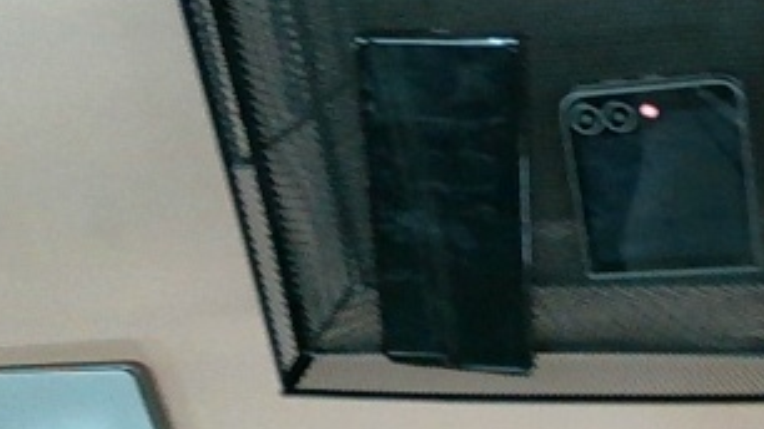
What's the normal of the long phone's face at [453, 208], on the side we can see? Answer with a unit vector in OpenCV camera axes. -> x=-0.36, y=0.42, z=-0.83
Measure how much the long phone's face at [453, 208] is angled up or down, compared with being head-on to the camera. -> down by 26°
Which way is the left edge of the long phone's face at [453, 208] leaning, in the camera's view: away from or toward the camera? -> away
